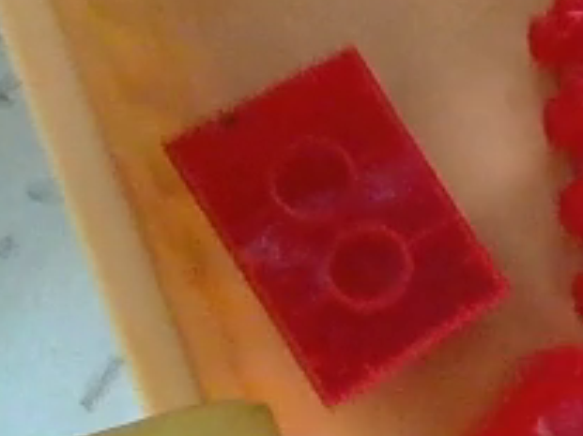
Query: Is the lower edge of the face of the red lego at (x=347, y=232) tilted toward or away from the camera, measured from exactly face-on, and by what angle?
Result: 6 degrees toward
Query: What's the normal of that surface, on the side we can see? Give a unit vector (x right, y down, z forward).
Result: [0.03, -0.12, -0.99]
